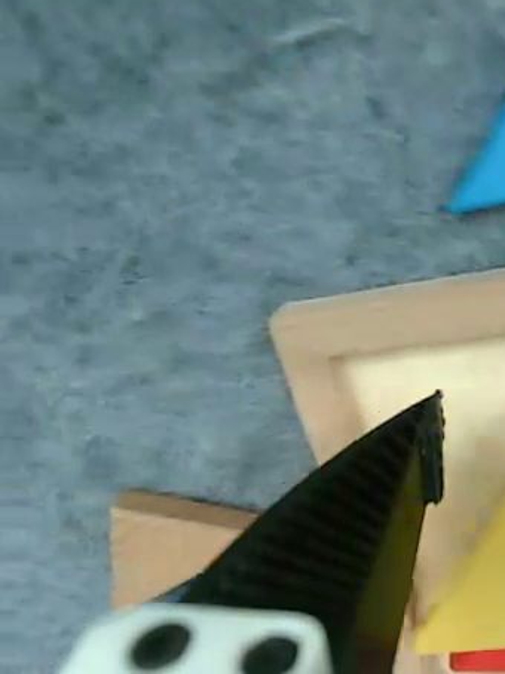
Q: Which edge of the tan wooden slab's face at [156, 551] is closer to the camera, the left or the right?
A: right
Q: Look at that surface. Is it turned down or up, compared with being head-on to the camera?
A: down
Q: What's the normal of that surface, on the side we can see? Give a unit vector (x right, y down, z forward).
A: [-0.29, 0.40, -0.87]
